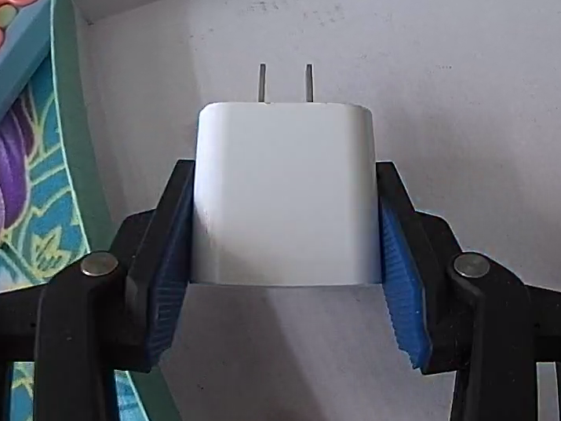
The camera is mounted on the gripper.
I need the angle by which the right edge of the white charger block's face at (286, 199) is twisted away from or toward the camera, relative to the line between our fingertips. 0°
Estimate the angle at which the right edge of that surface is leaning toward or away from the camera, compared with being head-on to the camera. away by 1°
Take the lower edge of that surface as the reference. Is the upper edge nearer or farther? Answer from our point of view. farther
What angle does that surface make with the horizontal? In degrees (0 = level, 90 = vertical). 3°
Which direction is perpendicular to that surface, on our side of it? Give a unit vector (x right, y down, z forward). x=0.01, y=-0.16, z=-0.99
